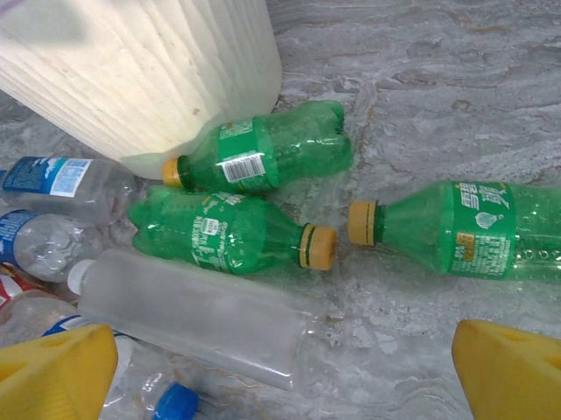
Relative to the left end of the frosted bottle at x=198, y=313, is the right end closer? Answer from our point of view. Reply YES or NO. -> YES
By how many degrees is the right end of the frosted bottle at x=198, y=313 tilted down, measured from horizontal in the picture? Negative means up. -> 17
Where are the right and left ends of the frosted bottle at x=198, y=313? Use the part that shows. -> x=316, y=349 and x=70, y=273
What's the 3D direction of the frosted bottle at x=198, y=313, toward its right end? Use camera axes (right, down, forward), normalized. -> x=0.93, y=0.16, z=-0.34
